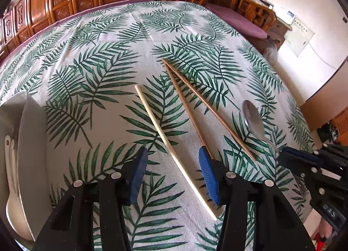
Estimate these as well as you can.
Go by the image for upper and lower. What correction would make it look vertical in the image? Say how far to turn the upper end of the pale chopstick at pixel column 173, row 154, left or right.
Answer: Turn it right by 31 degrees.
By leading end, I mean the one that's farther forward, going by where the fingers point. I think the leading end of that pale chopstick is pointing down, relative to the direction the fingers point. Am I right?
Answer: No.
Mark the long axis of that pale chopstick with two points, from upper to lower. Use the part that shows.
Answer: column 135, row 85 and column 215, row 220
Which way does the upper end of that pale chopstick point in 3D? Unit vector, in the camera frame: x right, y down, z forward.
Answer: (-0.50, -0.83, 0.26)
